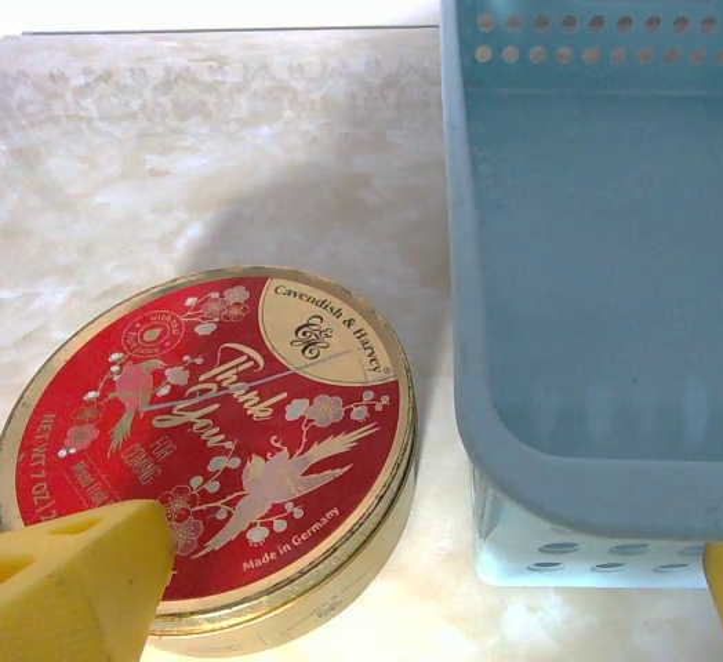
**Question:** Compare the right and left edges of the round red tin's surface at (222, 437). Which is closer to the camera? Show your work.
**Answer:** Normal (right, down, forward): (-0.08, -0.65, -0.76)
Result: the right edge

